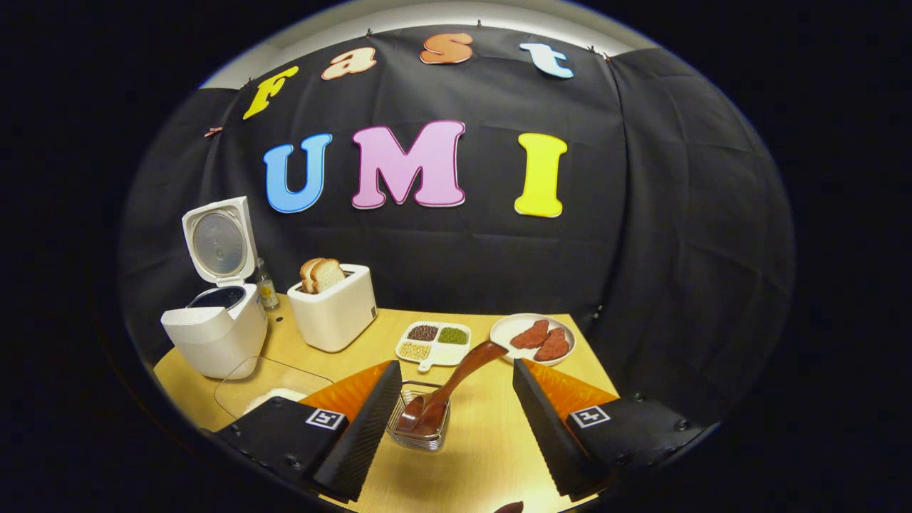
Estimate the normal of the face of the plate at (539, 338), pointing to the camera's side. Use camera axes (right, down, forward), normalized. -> (-0.12, -0.95, -0.29)
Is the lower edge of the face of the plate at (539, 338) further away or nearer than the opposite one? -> nearer
